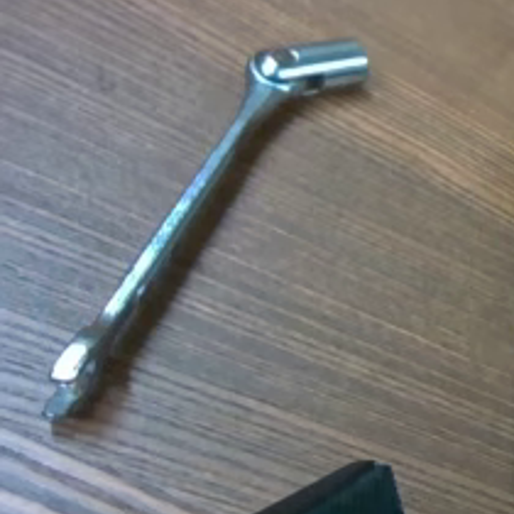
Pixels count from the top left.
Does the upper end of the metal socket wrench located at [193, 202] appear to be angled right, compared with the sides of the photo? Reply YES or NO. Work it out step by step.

Ends: upper [320, 19]; lower [43, 416]
Result: YES

